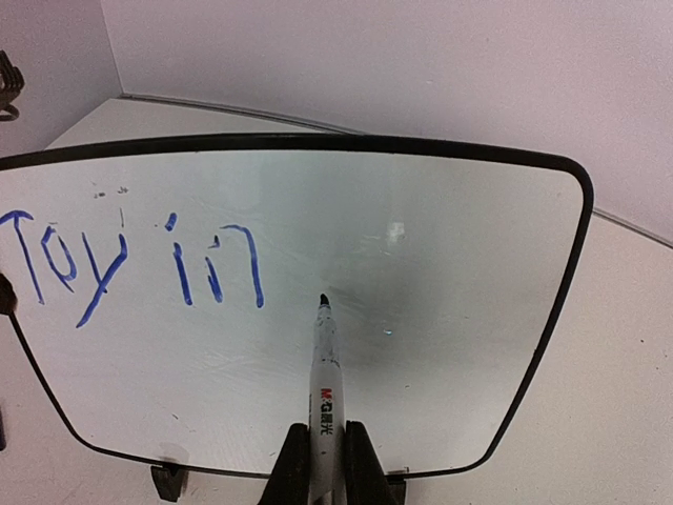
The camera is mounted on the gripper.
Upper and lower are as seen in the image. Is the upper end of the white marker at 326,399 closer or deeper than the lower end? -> Deeper
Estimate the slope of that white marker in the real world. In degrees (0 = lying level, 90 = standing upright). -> 22 degrees
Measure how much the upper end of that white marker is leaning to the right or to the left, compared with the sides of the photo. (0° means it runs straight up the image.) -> Left by 1 degree
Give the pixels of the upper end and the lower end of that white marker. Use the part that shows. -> 324,295 and 327,504
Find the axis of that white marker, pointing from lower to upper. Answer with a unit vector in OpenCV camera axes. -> (-0.03, -0.47, 0.88)
